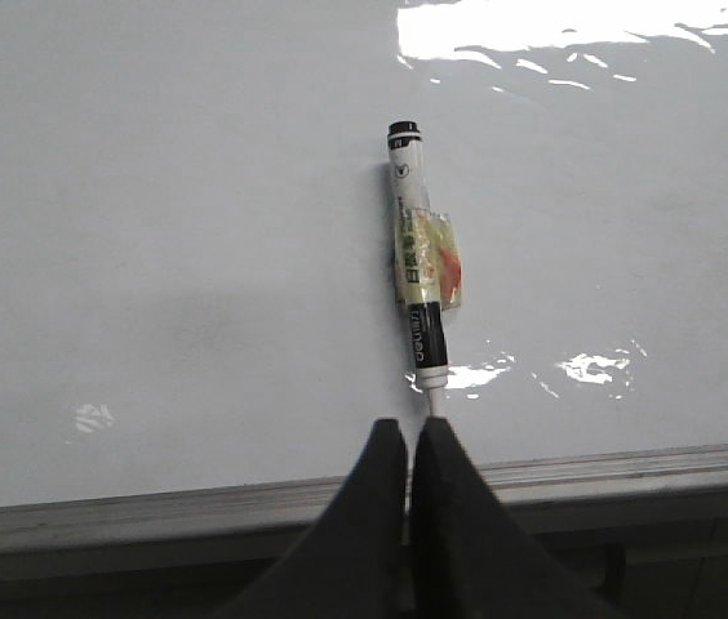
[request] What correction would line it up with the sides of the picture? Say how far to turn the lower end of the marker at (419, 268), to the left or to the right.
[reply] Turn it left by 7 deg
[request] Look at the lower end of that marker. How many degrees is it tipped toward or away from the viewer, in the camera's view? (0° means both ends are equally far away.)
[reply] Toward by 4 deg
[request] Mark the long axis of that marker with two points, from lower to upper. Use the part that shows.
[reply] (436, 414) and (402, 121)
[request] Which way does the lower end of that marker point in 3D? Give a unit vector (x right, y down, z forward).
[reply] x=0.11, y=0.99, z=-0.01
